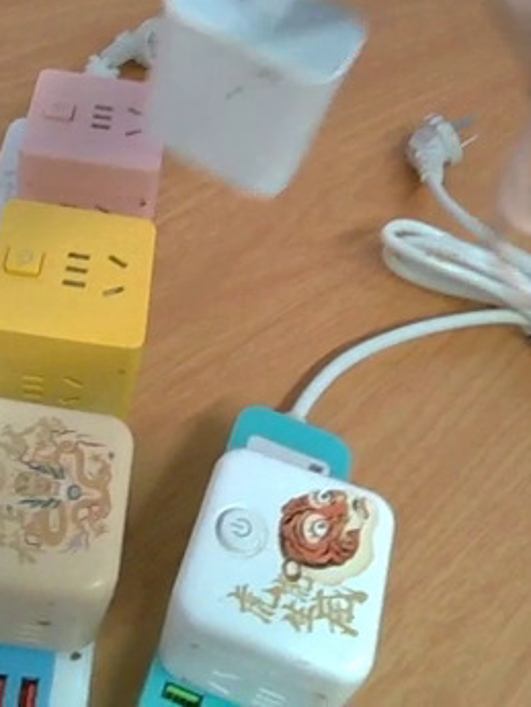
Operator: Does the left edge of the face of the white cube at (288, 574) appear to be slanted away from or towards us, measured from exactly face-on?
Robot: Towards
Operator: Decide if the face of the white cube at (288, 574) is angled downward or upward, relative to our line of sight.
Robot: Up
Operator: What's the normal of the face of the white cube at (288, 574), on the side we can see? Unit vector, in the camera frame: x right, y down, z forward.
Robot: x=0.17, y=-0.56, z=-0.81
